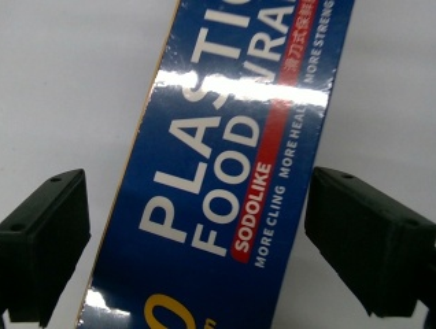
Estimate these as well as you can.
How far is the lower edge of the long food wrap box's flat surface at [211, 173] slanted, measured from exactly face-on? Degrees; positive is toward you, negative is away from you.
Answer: 6
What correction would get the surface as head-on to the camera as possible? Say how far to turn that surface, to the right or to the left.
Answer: 0 degrees
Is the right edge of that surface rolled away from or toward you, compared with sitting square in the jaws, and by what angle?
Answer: toward me by 7 degrees
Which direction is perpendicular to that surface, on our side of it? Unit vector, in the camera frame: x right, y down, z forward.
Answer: x=0.03, y=-0.13, z=-0.99
